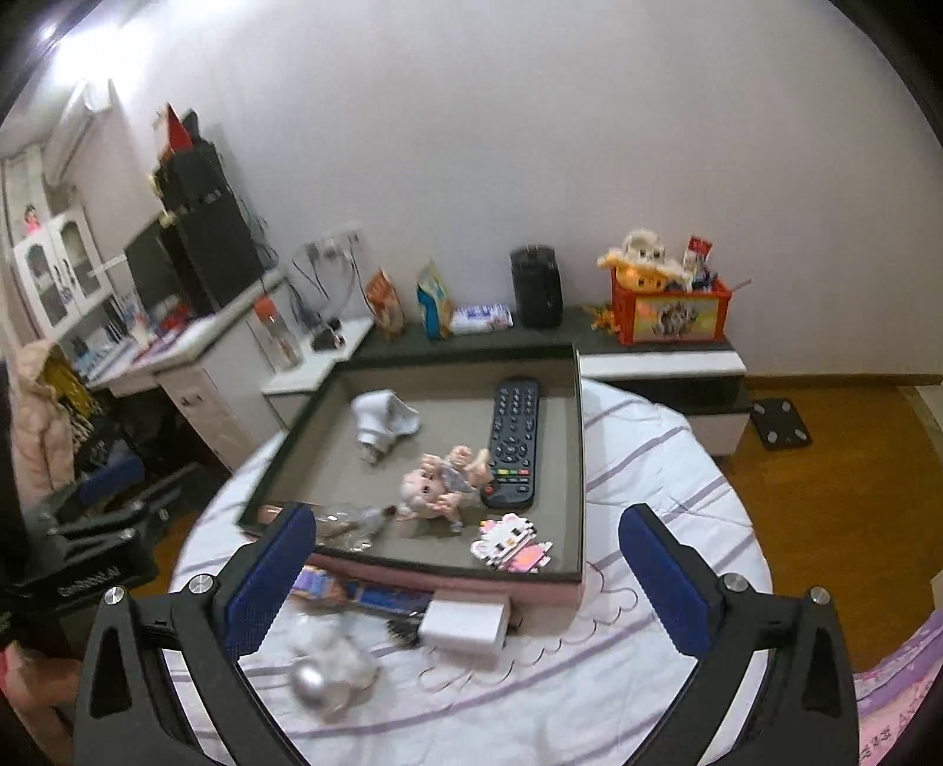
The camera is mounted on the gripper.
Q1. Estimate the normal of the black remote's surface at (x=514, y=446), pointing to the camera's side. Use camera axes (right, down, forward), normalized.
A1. (-0.21, -0.73, -0.65)

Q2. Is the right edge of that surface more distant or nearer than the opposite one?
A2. Nearer.

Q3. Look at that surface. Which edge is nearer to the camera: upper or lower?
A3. Lower.

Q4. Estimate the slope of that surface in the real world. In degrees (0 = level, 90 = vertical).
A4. 2 degrees.

